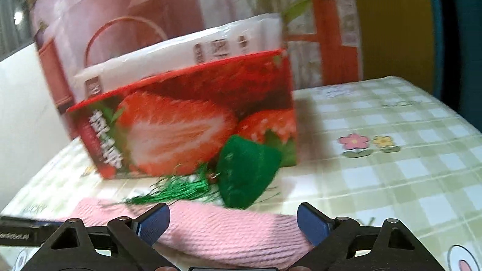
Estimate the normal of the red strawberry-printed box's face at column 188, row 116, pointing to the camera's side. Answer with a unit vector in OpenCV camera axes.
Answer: [-0.14, 0.48, -0.87]
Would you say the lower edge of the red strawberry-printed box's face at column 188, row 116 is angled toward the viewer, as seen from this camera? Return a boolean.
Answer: false
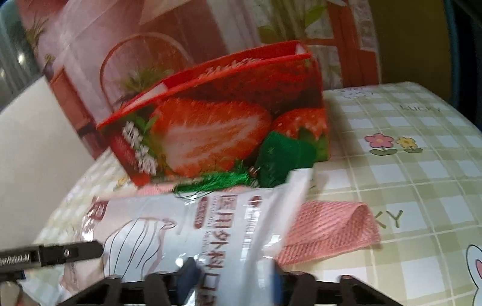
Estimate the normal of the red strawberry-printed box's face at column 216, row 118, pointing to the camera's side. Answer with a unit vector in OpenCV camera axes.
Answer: [-0.18, 0.54, -0.82]
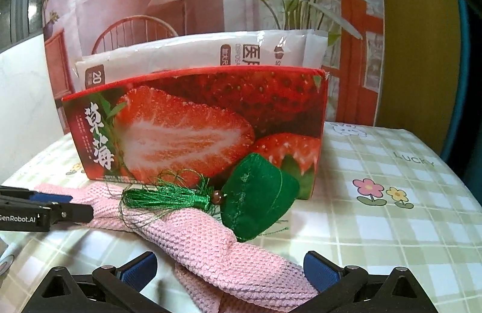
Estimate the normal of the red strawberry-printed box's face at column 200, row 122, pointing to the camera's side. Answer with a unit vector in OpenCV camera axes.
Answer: [-0.20, 0.46, -0.87]
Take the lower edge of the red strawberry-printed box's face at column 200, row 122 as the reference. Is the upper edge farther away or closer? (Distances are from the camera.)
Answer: closer
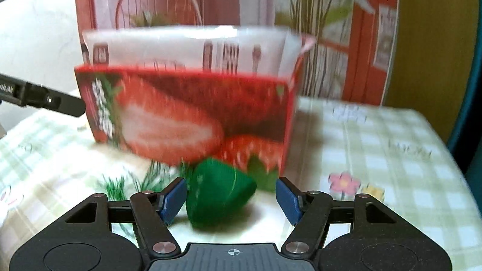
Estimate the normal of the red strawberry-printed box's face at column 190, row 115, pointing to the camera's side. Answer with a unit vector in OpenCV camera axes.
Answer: [-0.33, 0.52, -0.79]
